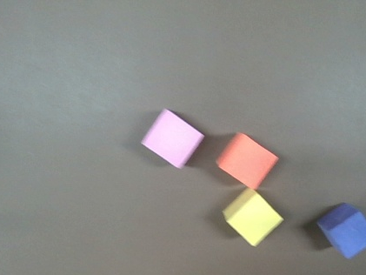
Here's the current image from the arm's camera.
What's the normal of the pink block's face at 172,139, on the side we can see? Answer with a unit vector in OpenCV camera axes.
(-0.01, 0.06, -1.00)
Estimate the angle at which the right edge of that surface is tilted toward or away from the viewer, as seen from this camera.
Toward by 2°
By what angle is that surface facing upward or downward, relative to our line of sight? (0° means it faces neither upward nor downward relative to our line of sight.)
Down by 4°
